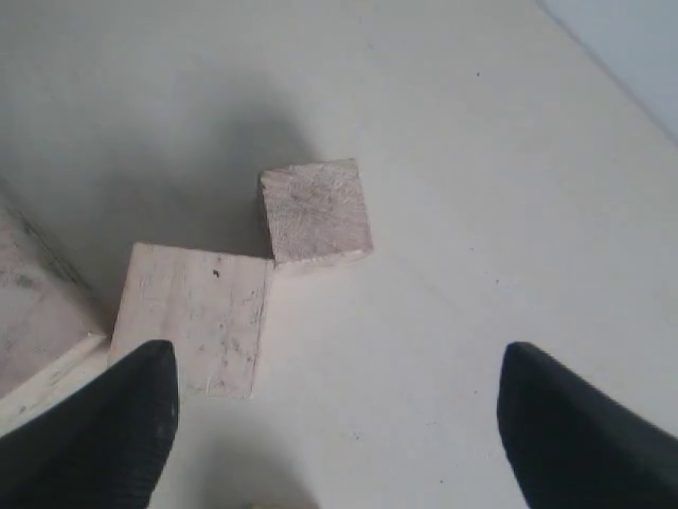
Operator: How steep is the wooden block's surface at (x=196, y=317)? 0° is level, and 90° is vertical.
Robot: 2°.
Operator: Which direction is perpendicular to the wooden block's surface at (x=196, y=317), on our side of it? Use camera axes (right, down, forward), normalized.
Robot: x=0.14, y=-0.19, z=-0.97
